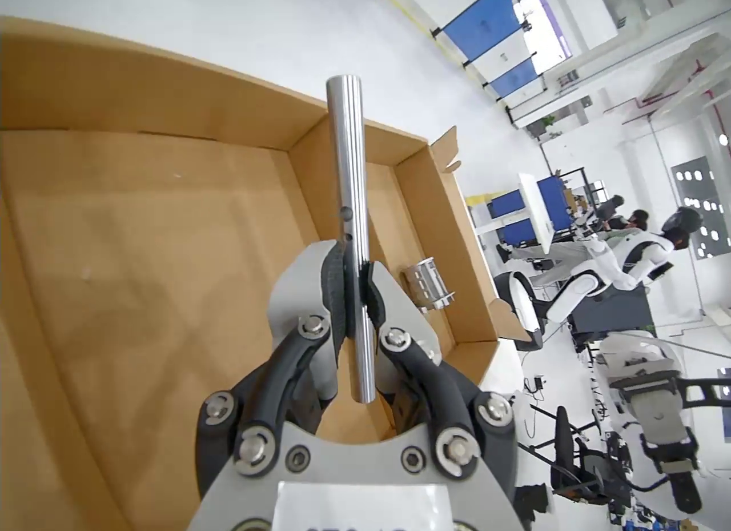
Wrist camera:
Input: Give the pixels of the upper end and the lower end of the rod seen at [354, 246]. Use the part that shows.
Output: [345, 74] and [363, 404]
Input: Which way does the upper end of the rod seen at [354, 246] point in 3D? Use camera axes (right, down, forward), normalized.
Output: x=-0.05, y=-0.99, z=-0.14
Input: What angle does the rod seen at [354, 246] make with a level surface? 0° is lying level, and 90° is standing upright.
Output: 18 degrees
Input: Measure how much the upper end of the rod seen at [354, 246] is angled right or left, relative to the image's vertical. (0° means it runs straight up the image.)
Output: 3 degrees left
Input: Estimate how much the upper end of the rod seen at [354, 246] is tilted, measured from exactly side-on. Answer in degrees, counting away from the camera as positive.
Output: -6
